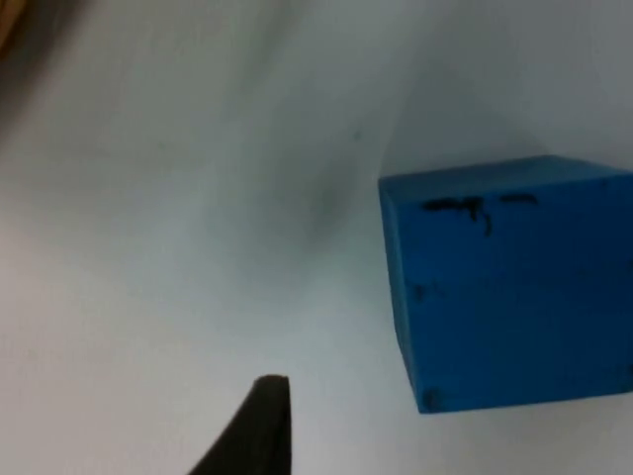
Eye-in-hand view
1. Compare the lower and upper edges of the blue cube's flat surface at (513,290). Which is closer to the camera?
Upper.
